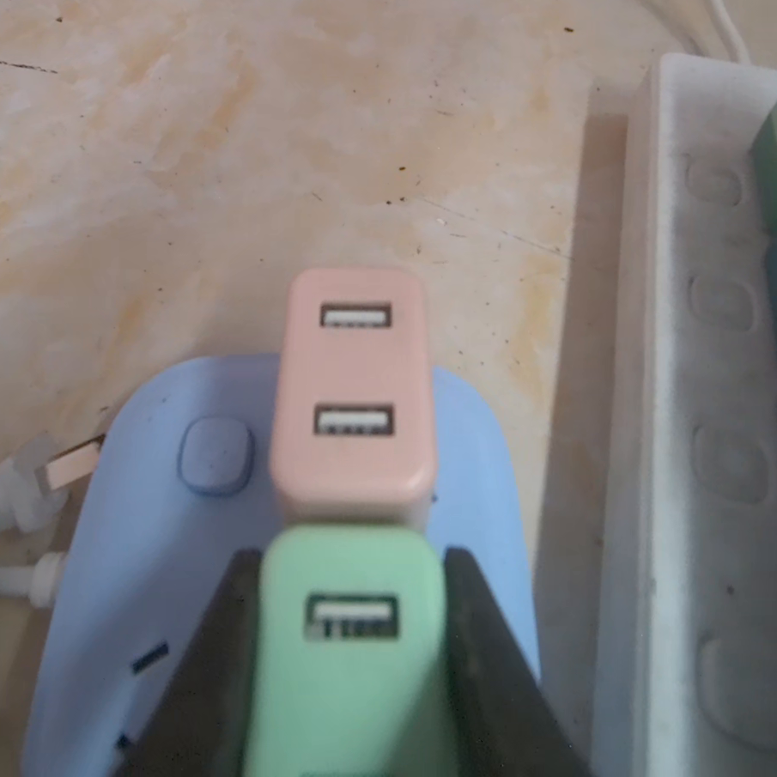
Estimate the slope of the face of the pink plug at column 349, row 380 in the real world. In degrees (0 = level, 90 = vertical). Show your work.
Normal (right, down, forward): [0.04, -0.44, -0.90]
Up: [0.03, -0.41, -0.91]
Result: 2 deg

